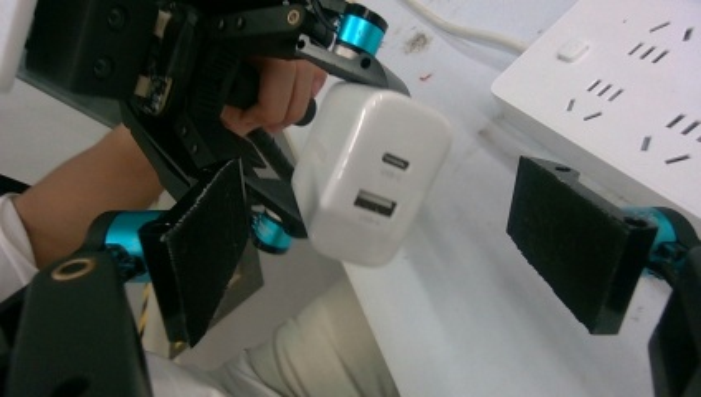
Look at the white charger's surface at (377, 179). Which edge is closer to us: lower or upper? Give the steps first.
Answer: Normal (right, down, forward): [0.12, 0.28, -0.95]
Result: the upper edge
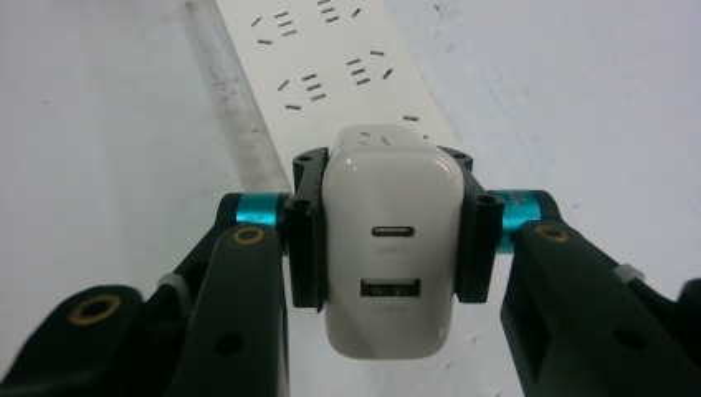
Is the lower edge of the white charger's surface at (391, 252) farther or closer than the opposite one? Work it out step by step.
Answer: Normal (right, down, forward): [-0.01, 0.32, -0.95]
Result: farther
